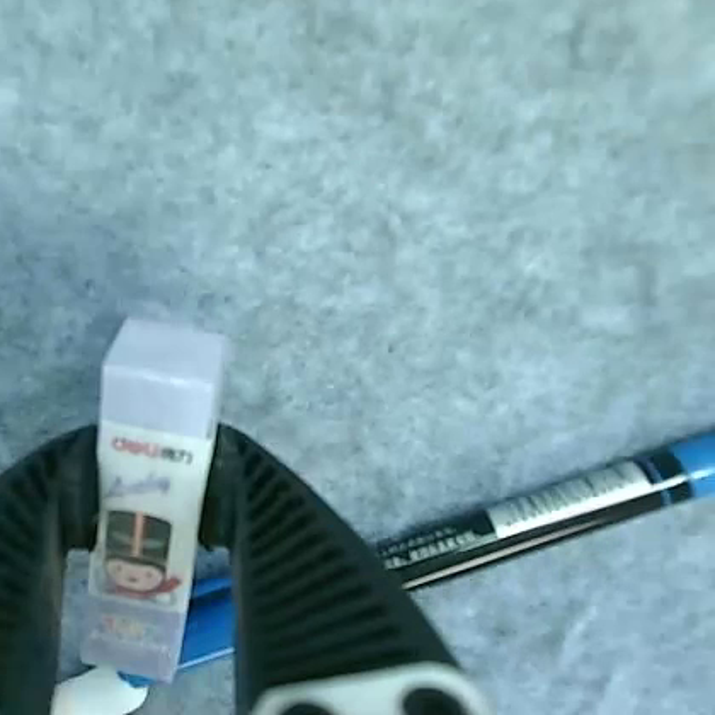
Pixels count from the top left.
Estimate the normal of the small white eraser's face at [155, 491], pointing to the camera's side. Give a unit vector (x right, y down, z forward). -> (0.01, 0.46, -0.89)
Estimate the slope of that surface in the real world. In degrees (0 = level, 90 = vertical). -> 9°
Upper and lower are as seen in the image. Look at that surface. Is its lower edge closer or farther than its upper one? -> farther
